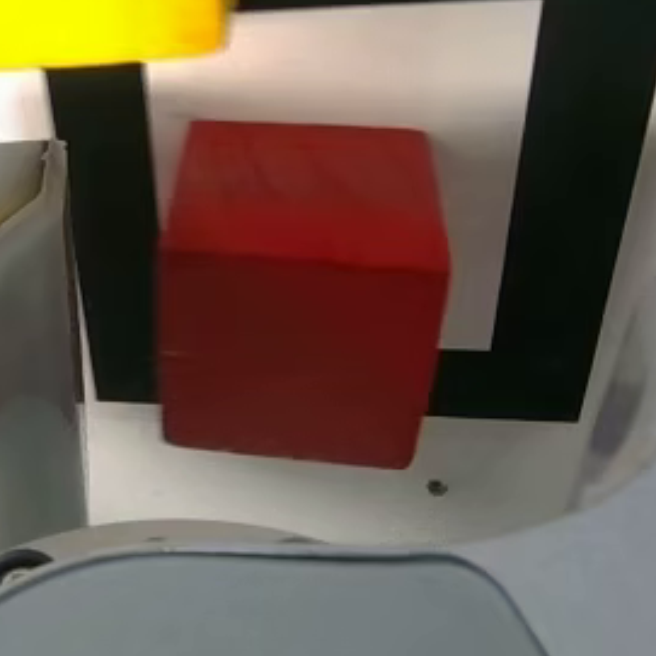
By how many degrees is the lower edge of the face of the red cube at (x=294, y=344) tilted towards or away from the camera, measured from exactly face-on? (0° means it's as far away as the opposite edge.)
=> away by 38 degrees
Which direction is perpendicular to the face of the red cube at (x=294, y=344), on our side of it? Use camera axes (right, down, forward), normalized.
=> x=0.00, y=0.60, z=-0.80
